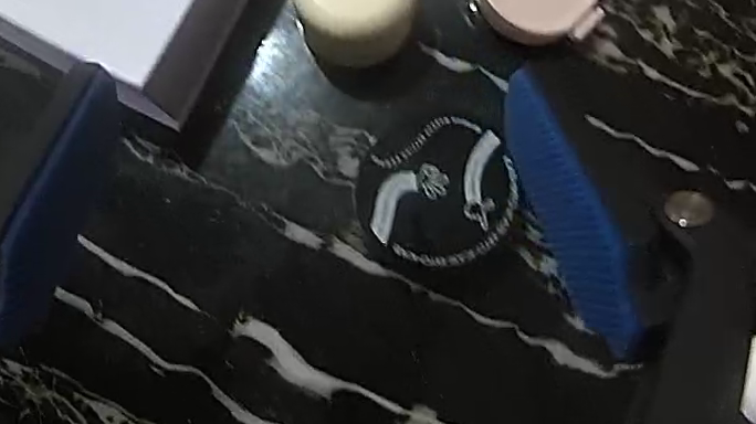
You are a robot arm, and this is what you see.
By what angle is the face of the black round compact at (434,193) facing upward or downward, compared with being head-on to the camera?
Upward by 6°

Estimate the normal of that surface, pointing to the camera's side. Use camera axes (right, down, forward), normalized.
x=0.01, y=-0.07, z=-1.00

